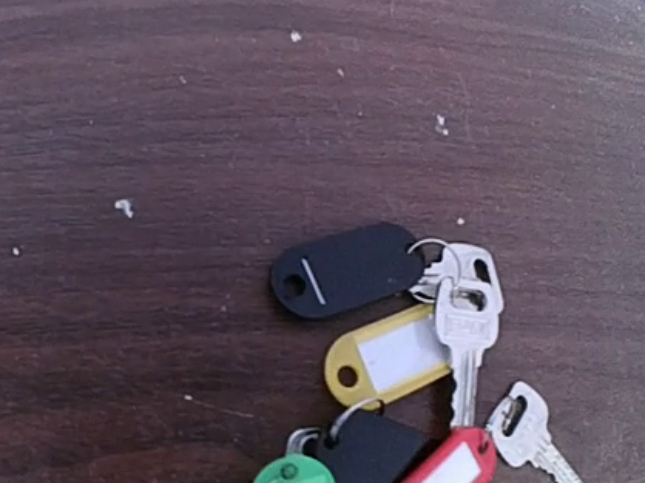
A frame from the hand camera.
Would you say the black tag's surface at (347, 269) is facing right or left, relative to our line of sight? Right
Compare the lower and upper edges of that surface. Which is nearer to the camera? The lower edge
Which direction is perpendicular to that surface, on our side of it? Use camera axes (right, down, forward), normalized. x=0.29, y=-0.44, z=-0.85
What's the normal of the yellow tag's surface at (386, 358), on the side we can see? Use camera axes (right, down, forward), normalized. x=0.28, y=-0.36, z=-0.89
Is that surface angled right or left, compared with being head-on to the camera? Right
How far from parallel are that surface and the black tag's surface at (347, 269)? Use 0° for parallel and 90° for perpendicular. 5°
